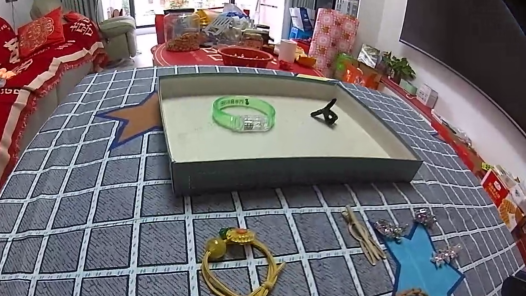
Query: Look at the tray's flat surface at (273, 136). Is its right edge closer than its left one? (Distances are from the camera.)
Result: No
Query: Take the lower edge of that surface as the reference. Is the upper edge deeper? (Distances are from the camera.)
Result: Yes
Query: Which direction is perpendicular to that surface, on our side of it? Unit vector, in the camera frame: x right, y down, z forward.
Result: x=0.18, y=-0.82, z=-0.54
